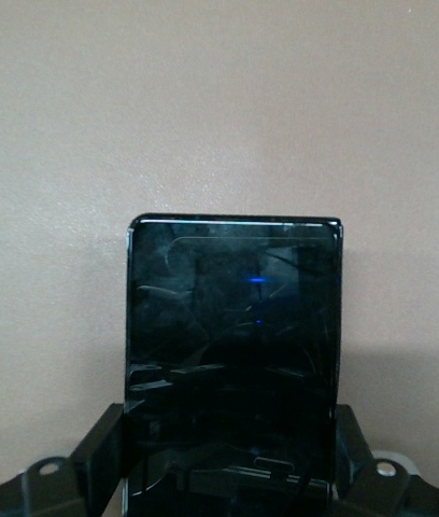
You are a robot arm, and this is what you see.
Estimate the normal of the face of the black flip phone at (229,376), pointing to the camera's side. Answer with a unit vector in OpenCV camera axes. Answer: (-0.12, -0.04, -0.99)
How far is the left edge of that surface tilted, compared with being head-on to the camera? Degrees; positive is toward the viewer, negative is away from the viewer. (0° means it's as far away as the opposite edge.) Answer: -5
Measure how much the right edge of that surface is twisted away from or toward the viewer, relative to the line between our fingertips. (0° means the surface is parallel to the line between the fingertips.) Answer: Toward by 1 deg.
